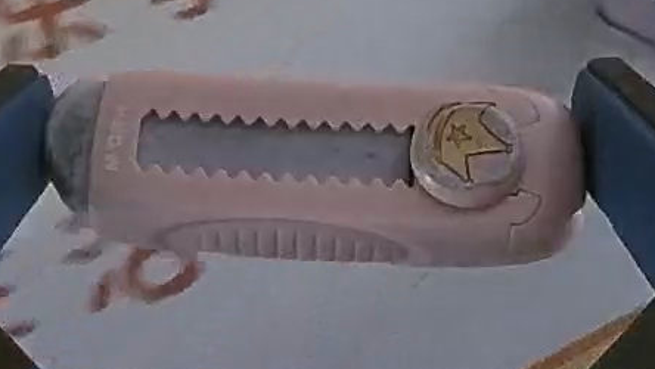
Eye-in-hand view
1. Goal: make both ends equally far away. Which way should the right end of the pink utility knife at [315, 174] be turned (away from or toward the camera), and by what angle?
turn it 6° away from the camera
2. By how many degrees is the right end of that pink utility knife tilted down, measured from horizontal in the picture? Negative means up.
3
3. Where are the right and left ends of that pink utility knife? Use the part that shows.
[587, 181] and [43, 152]
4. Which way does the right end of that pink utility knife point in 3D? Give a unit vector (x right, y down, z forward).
(1.00, 0.05, -0.08)
